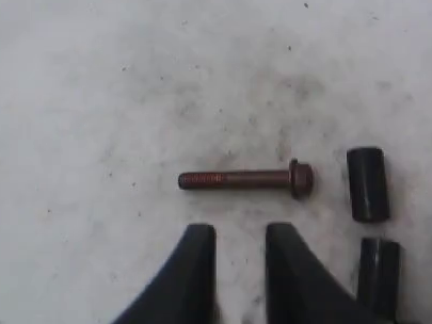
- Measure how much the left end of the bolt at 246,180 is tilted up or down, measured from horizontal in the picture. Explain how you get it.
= Ends: left 178,182; right 314,177
Result: Down by 2 degrees
